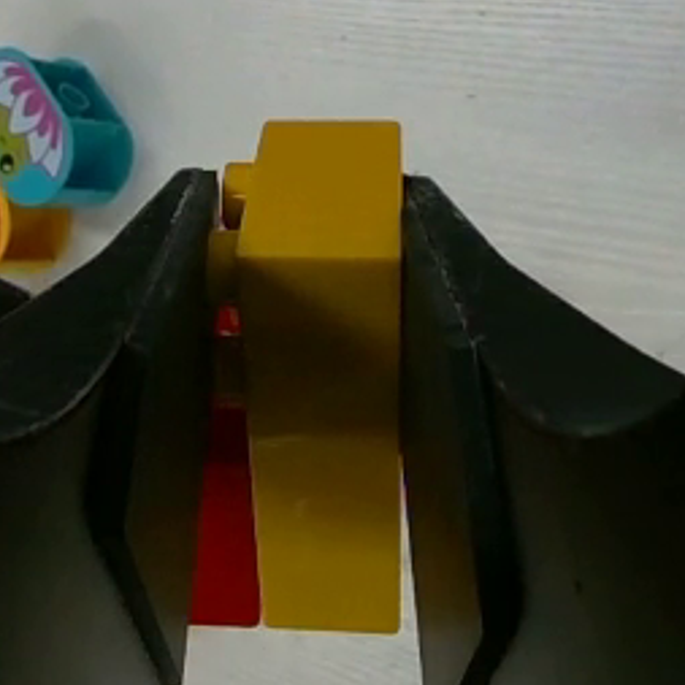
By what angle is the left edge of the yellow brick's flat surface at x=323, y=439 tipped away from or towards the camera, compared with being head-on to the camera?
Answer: 4° away from the camera
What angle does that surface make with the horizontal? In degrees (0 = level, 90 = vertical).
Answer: 40°
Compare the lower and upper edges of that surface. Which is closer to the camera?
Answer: the upper edge
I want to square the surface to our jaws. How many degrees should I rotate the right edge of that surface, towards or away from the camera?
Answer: turn it 3° away from the camera
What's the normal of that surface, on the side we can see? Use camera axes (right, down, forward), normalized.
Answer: (-0.03, 0.60, -0.80)
